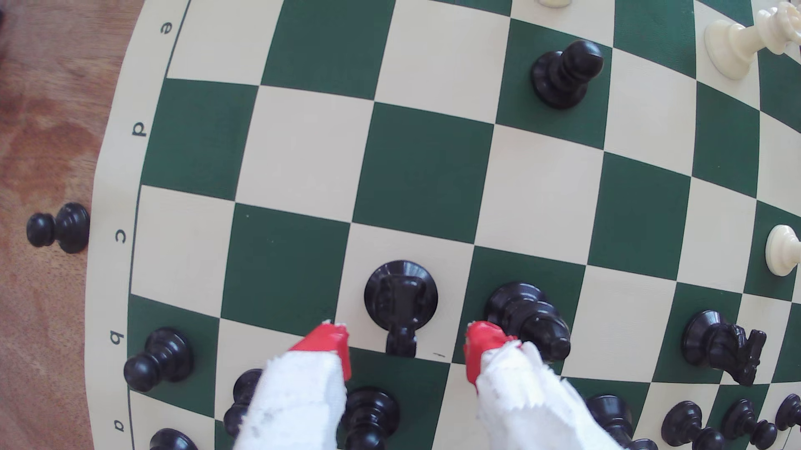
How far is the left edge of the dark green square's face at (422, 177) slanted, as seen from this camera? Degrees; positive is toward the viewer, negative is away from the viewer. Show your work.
Normal (right, down, forward): (0.02, 0.02, -1.00)
Result: 3

